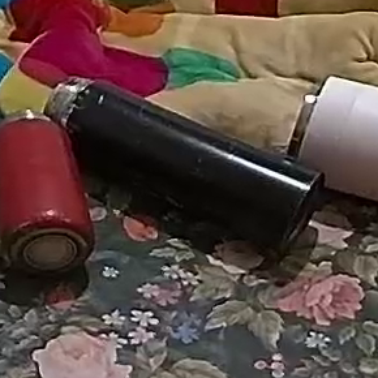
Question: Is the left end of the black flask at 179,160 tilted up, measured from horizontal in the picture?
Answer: yes

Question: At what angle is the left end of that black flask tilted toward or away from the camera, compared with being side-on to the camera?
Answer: away from the camera by 21°

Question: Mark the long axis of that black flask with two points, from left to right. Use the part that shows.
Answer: 49,97 and 310,215

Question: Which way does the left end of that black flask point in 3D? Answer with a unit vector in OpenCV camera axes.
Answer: [-0.85, -0.42, 0.32]

